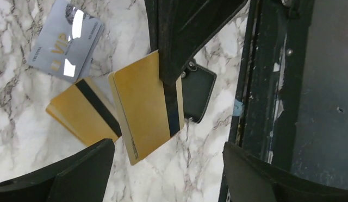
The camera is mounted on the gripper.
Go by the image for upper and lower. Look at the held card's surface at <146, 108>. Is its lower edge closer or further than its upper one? Further
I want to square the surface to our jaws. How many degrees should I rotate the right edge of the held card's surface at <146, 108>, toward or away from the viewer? Turn it toward the viewer by 47°
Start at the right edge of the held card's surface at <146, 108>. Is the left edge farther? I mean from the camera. No
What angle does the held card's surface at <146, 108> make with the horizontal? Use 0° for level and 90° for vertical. 36°
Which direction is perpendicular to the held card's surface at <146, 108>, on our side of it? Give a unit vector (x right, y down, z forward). x=0.72, y=0.34, z=-0.60
